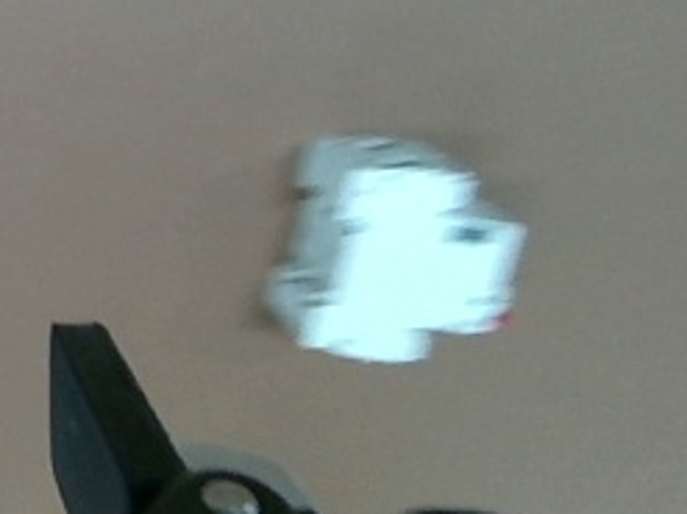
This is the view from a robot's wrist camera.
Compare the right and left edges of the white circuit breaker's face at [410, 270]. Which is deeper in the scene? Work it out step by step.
Normal (right, down, forward): (0.45, 0.40, -0.80)
Result: the right edge
